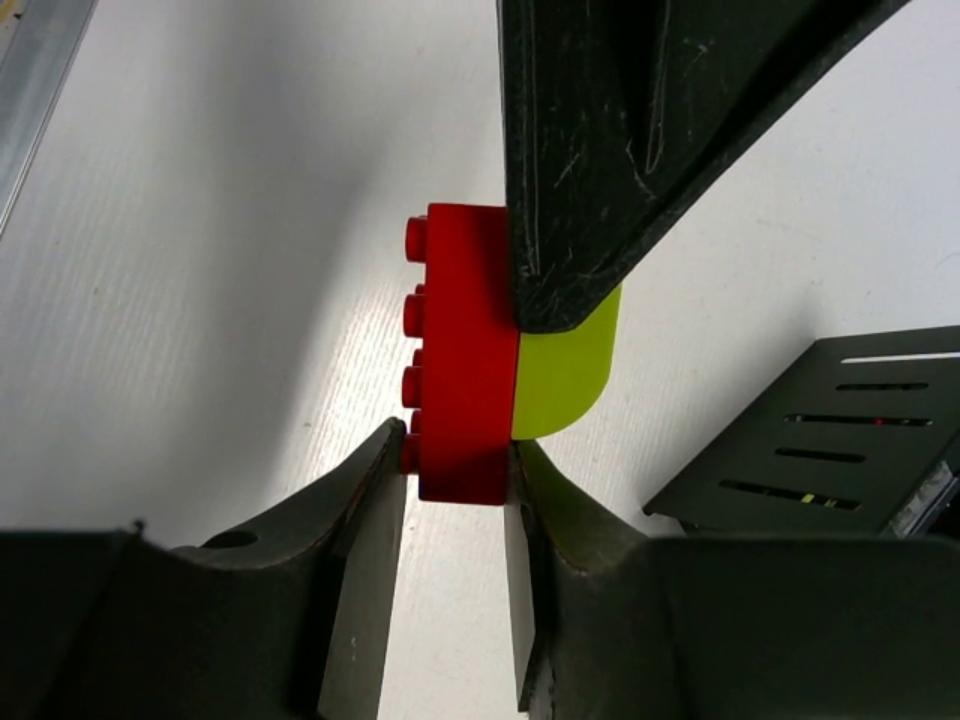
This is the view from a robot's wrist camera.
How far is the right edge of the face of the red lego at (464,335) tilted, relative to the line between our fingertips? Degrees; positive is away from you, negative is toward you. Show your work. Normal (right, down, forward): [-0.03, 0.19, -0.98]
Line between the fingertips: [1.00, 0.01, 0.00]
Result: -2
